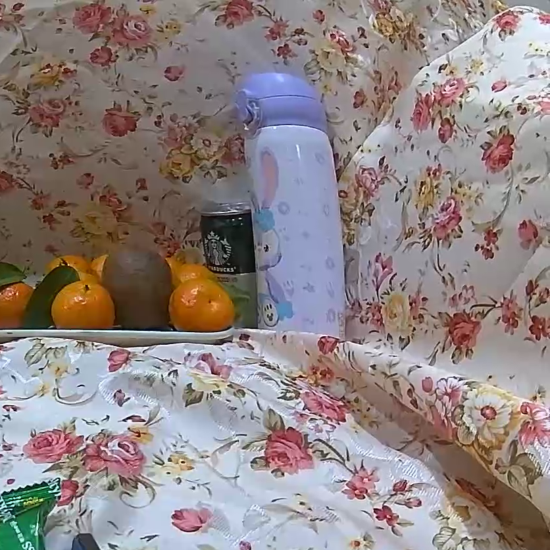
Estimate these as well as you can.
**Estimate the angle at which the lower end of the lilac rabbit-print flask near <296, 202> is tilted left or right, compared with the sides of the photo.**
7 degrees right

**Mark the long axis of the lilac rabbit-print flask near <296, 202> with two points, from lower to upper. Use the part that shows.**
<305, 336> and <273, 71>

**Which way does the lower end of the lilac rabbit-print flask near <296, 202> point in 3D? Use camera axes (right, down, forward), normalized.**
x=0.04, y=1.00, z=0.01

